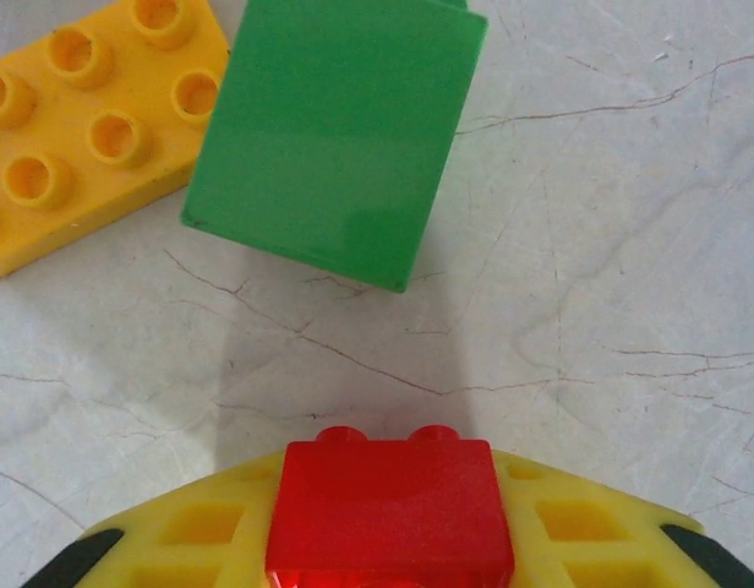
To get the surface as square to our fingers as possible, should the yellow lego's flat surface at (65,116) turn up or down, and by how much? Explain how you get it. Normal (right, down, forward): [-0.03, -0.03, -1.00]
Fingers: [0.01, -0.44, 0.90]
Result: turn it down by 27°
